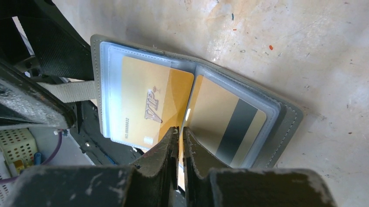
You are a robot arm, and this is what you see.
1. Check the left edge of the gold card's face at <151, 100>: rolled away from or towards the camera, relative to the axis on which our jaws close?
Away from the camera.
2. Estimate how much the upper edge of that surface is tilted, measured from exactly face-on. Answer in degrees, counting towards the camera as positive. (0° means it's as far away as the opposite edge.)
30
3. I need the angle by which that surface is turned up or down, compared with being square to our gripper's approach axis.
20 degrees up.
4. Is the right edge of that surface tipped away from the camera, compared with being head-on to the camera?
No.
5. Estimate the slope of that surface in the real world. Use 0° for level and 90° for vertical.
27 degrees.
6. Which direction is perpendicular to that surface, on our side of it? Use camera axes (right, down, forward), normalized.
x=-0.23, y=0.48, z=-0.85
